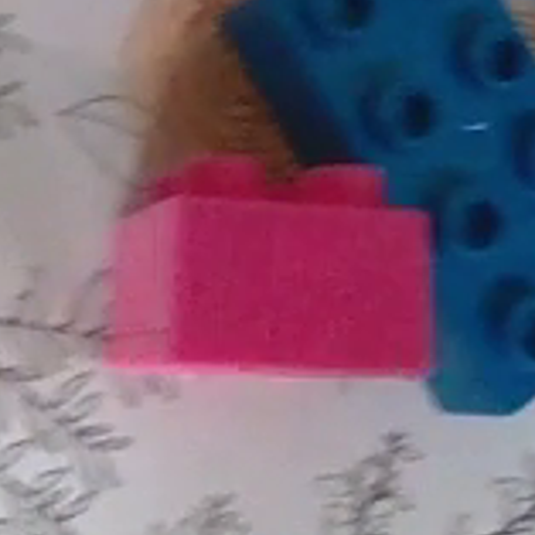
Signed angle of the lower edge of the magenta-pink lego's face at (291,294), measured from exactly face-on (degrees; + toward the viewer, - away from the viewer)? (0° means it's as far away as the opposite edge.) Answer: 4
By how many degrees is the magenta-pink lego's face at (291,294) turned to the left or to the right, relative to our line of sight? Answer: 20° to the right
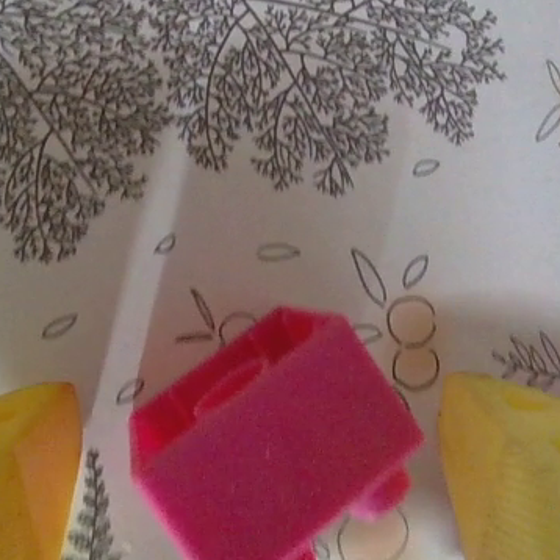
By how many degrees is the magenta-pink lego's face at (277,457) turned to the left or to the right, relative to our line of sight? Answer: 10° to the right
